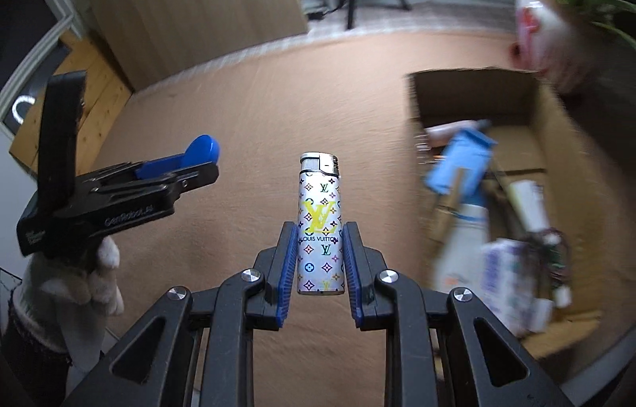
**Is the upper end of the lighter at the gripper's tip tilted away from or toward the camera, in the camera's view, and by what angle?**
Away from the camera by 15°.

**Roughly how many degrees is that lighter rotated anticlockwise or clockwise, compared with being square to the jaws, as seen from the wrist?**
Anticlockwise by 1°.

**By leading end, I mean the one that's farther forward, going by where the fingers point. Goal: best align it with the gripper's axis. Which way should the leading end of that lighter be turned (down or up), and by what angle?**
Turn it down by 48°.

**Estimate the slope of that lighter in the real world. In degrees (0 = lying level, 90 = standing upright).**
4°.

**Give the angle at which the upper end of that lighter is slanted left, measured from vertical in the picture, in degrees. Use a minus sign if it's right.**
1

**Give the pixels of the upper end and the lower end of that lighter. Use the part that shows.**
(318,152) and (321,294)

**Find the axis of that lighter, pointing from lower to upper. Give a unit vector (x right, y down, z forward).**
(-0.02, -0.95, 0.31)

